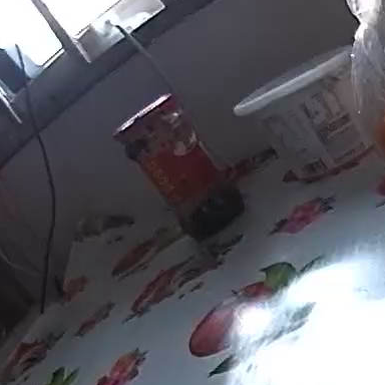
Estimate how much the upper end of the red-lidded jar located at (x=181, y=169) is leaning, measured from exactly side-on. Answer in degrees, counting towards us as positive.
9
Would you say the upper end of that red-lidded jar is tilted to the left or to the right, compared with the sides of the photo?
left
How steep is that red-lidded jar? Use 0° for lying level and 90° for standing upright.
90°
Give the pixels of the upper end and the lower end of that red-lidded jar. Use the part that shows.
(x=138, y=112) and (x=224, y=227)
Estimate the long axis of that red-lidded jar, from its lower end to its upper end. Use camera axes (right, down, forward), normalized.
x=-0.59, y=-0.79, z=-0.19
